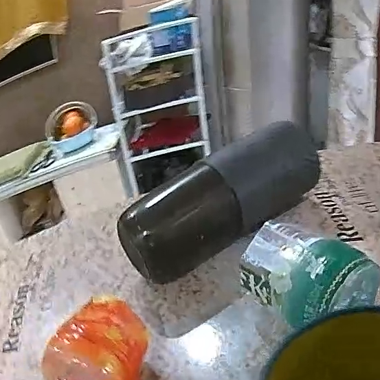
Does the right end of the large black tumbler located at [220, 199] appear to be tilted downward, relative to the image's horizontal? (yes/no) No
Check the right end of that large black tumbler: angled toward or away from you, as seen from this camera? Away
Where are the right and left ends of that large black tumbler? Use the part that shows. [314, 144] and [131, 262]
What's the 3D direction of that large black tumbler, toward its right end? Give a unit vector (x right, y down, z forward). (0.80, -0.49, 0.34)
